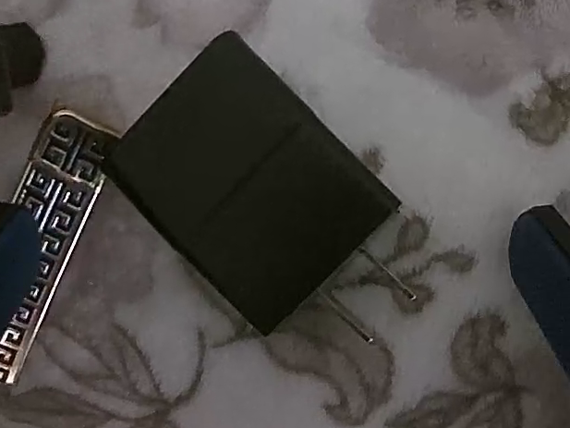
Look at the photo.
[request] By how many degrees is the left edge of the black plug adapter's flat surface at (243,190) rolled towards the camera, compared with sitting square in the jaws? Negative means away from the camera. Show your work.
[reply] Normal (right, down, forward): [-0.18, 0.03, -0.98]
Line between the fingertips: [1.00, 0.00, 0.03]
Result: -12
